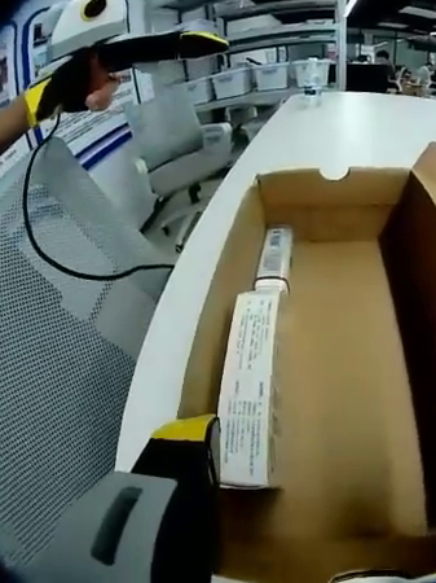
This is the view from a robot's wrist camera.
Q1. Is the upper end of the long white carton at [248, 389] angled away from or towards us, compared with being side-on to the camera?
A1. Away

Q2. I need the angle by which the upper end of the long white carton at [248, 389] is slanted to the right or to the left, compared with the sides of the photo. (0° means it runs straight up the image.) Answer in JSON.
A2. {"direction": "right", "degrees": 3}

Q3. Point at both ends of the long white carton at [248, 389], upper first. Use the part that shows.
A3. [257, 289] and [246, 488]

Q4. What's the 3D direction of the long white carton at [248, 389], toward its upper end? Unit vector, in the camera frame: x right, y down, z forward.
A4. [0.19, -0.76, 0.63]

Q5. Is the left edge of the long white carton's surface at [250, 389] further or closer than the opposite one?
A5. Further

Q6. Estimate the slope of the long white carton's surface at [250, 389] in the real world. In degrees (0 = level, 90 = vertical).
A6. 2°

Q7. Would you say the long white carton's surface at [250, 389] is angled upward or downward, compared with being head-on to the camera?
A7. Up

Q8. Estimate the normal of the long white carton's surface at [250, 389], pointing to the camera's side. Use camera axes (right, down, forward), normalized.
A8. [-0.29, -0.65, -0.70]

